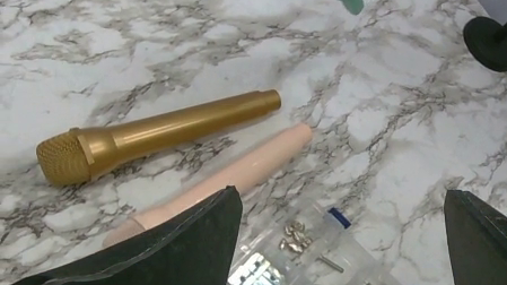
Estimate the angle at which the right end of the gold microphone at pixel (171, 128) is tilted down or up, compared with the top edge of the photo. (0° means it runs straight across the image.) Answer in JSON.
{"direction": "up", "degrees": 17}
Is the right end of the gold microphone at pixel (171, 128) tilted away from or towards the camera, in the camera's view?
away
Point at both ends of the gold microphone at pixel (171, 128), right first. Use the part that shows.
(279, 96) and (42, 167)
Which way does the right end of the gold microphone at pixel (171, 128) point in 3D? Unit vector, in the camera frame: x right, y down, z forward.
(0.82, -0.31, 0.48)
